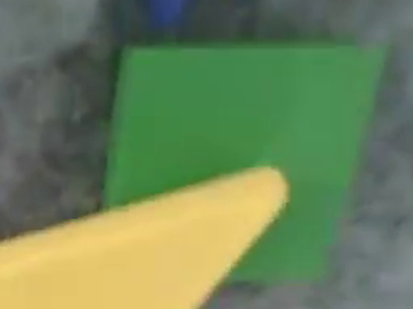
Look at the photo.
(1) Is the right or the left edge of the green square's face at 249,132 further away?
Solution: The right edge.
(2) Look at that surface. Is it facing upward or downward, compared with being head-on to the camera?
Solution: Downward.
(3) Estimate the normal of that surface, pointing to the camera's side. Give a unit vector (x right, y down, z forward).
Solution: [0.29, 0.26, -0.92]
